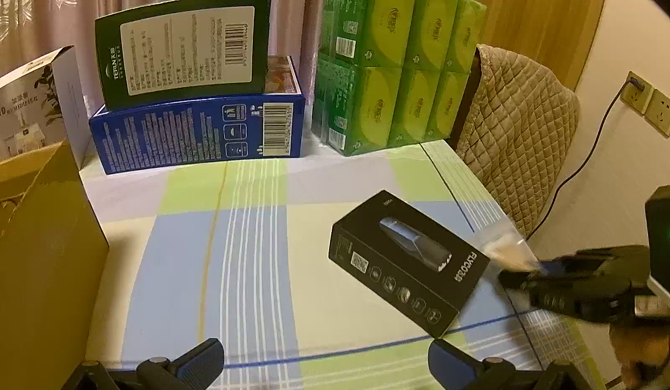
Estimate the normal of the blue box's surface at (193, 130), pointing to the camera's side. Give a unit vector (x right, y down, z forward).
[0.20, 0.60, -0.77]

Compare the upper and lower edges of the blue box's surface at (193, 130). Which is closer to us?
upper

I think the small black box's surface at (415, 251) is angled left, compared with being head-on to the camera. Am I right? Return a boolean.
false

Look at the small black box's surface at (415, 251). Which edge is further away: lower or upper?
upper

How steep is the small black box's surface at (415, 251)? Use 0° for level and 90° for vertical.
1 deg

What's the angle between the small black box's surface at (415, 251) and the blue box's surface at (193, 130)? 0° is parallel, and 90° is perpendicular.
89 deg

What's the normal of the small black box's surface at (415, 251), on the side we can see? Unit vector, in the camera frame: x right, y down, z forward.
[0.12, -0.78, -0.61]

